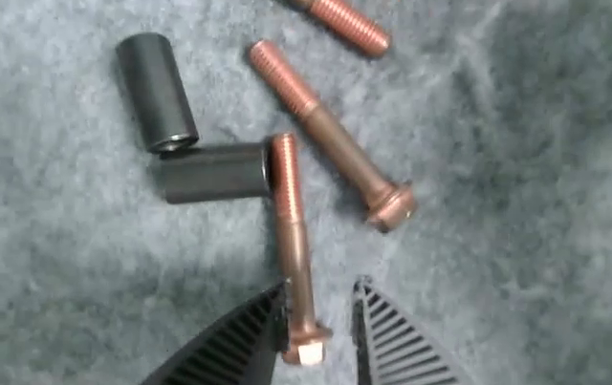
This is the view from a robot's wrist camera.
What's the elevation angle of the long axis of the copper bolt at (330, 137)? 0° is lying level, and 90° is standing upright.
3 degrees

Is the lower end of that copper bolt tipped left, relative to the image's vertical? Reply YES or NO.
NO

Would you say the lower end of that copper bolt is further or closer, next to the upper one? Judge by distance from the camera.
Closer

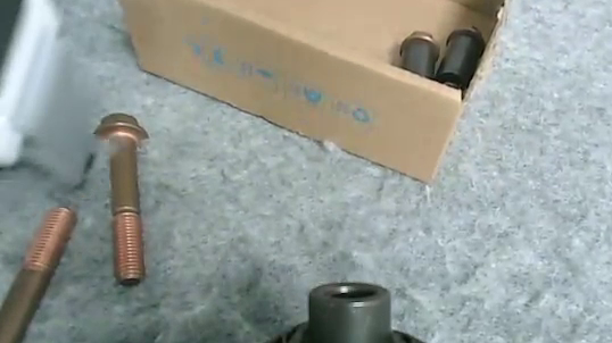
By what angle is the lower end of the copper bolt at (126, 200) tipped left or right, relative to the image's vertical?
Right by 2 degrees

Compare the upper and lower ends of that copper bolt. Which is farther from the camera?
Upper

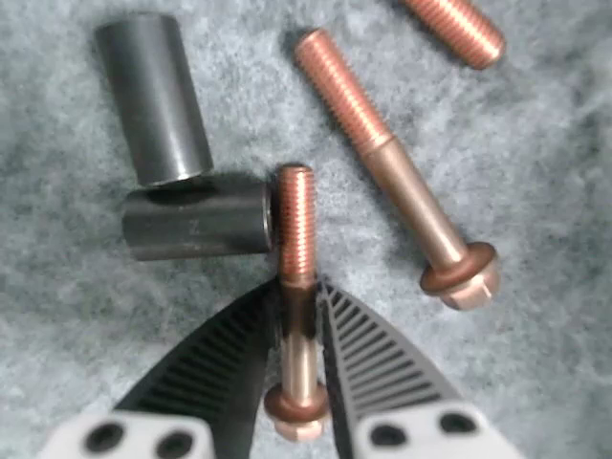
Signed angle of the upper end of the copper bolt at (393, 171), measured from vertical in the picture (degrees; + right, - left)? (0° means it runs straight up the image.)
-34

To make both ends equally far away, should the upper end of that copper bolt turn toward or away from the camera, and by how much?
Turn it away from the camera by 12 degrees

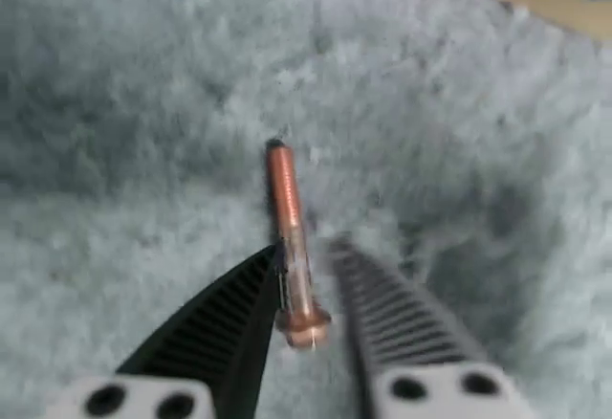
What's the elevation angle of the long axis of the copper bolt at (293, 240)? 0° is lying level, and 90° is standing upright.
6 degrees

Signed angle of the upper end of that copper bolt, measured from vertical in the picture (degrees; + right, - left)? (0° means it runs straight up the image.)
-9

